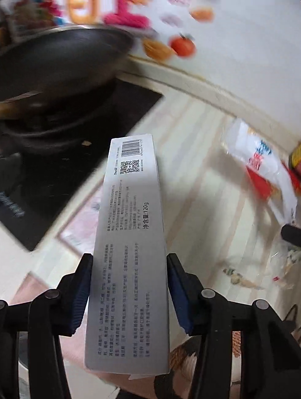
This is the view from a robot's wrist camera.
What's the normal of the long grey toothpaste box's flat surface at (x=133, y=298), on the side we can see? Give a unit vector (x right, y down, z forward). [-0.10, -0.67, -0.73]
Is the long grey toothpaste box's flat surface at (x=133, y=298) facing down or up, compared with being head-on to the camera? up
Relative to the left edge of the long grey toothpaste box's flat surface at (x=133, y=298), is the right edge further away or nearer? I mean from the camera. nearer
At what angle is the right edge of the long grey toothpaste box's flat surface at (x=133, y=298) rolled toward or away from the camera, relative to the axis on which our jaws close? toward the camera by 11 degrees
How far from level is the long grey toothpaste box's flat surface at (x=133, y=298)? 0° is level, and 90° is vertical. 22 degrees
